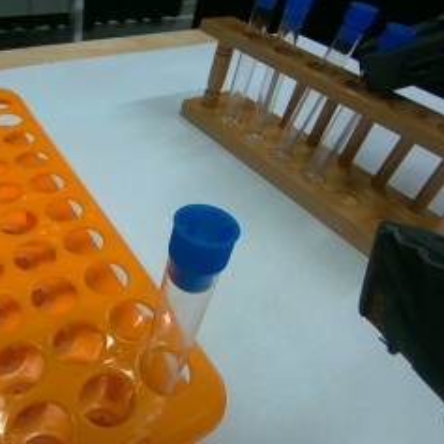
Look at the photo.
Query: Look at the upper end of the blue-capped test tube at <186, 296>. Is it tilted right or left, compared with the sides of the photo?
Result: right
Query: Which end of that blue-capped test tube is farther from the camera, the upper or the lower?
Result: the lower end
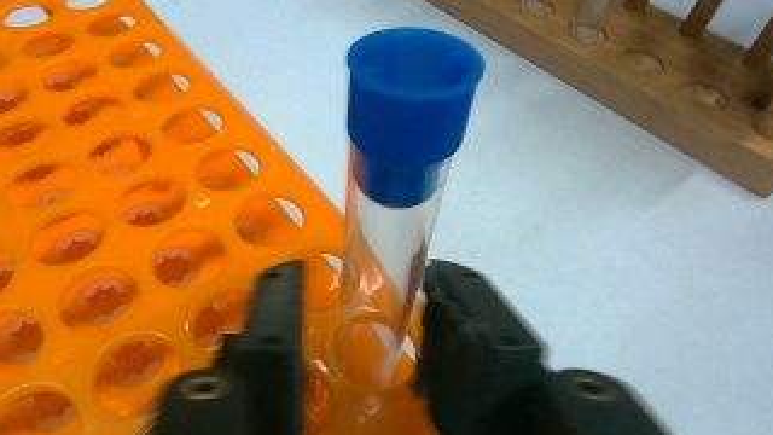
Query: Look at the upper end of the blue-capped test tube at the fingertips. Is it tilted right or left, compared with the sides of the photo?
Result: right
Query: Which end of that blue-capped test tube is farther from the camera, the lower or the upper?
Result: the lower end
